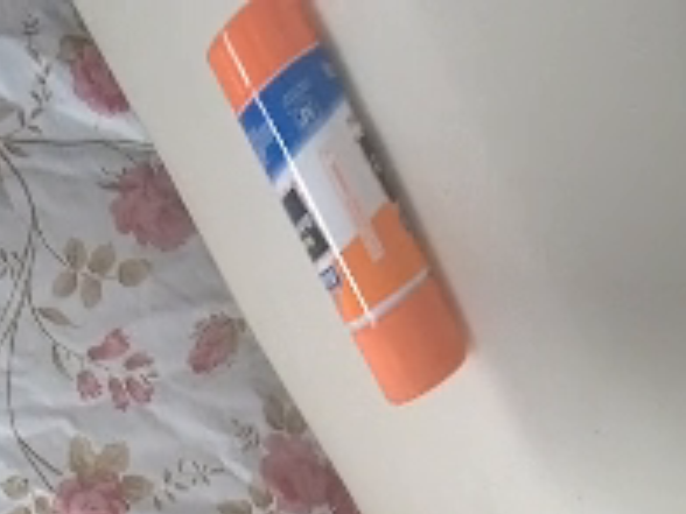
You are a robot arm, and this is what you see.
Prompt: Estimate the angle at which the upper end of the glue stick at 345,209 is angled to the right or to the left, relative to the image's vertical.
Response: left by 26 degrees

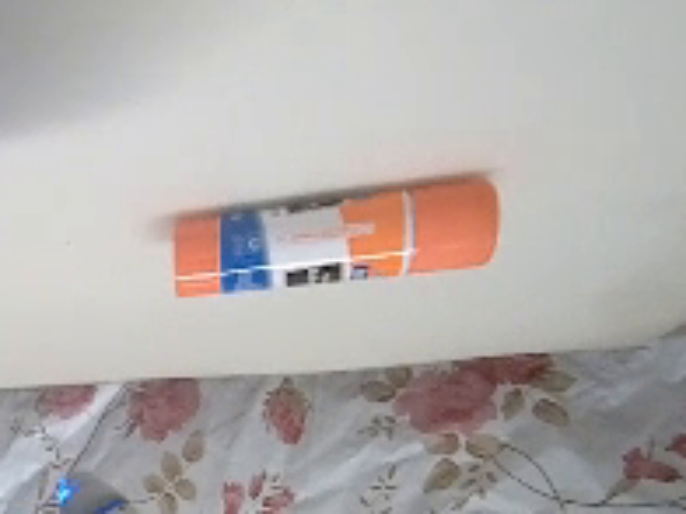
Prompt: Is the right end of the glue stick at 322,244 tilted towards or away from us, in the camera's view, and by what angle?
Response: away by 5 degrees

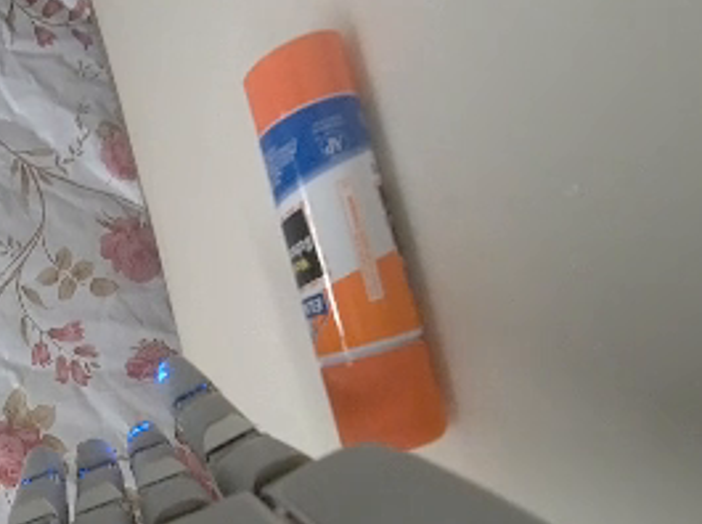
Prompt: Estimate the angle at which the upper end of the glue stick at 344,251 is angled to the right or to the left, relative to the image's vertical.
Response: left by 14 degrees

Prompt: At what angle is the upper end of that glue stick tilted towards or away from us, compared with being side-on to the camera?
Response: away by 4 degrees

